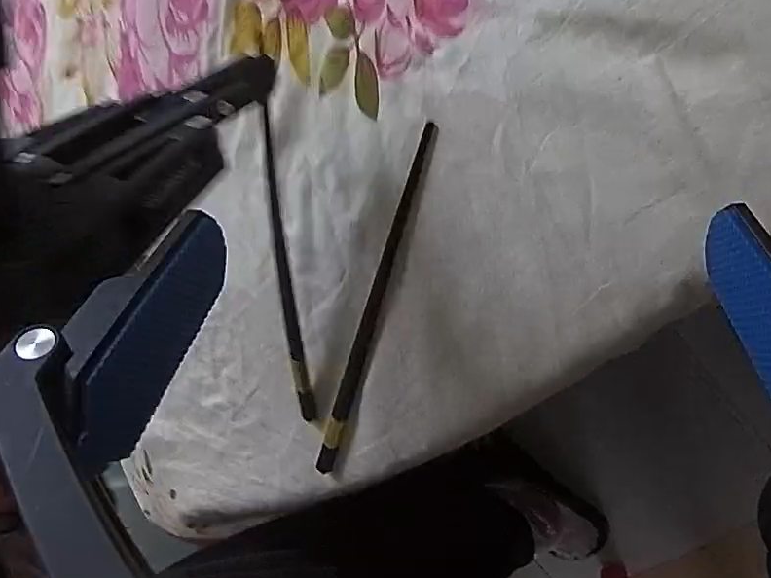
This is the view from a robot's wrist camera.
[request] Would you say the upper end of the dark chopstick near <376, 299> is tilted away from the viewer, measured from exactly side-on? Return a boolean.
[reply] False
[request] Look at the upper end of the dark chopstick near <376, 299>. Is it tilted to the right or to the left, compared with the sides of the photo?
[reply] Right
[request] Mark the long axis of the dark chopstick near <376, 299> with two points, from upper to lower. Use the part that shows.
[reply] <431, 122> and <322, 473>
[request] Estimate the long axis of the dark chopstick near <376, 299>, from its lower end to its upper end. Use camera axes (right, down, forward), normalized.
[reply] [0.27, -0.87, -0.42]
